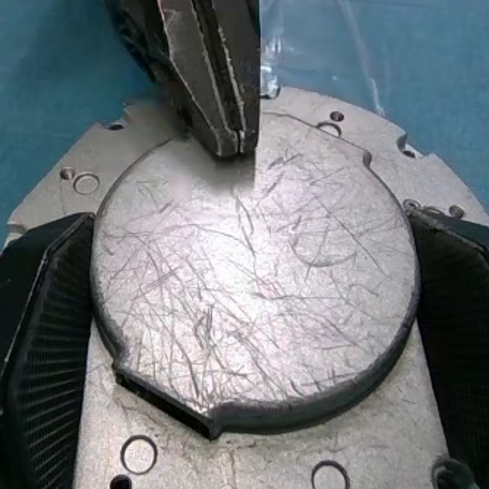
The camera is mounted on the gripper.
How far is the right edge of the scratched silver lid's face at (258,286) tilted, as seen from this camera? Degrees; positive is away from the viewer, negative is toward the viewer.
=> 5
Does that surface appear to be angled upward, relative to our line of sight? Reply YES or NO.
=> YES
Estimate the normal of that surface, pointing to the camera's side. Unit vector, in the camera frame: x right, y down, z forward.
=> [0.05, -0.53, -0.84]
